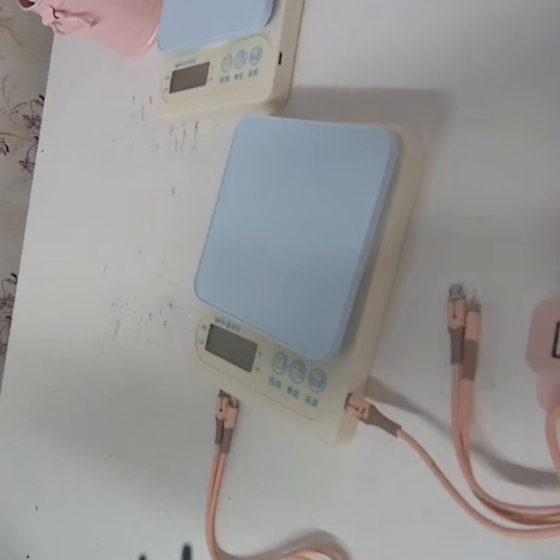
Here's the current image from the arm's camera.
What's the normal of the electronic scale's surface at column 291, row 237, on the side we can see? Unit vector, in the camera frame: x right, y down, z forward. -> (-0.63, -0.12, -0.77)
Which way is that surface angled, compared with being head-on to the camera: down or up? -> Up
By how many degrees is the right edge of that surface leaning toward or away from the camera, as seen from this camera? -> 38° toward
